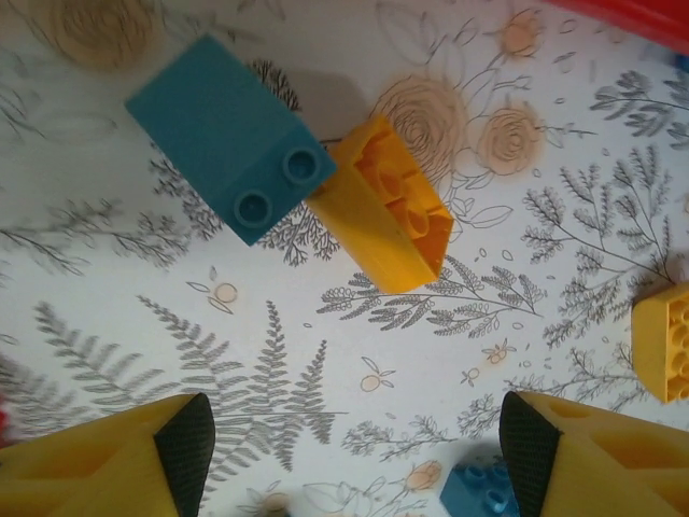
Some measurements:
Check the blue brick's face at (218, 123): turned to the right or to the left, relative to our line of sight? Left
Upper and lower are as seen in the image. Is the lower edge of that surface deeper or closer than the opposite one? Closer
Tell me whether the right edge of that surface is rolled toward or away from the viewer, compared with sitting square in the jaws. Toward
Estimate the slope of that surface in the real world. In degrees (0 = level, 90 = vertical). 43 deg
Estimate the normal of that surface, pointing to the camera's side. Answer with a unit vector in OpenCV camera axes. x=-0.20, y=-0.27, z=-0.94
